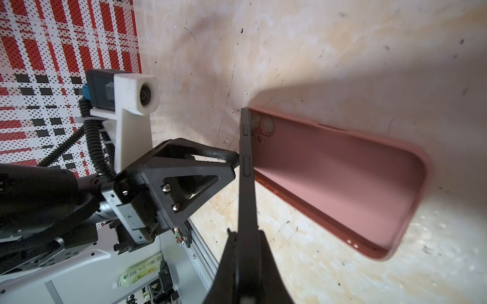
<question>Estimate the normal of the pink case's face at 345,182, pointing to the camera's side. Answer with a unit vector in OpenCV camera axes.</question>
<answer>(-0.76, 0.20, -0.61)</answer>
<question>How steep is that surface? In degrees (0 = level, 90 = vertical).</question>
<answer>1°</answer>
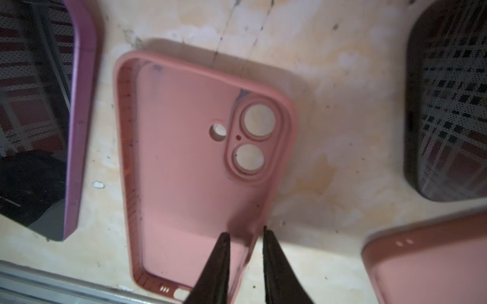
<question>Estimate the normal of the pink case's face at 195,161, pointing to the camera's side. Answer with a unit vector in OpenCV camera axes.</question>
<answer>(-0.15, 0.40, -0.91)</answer>
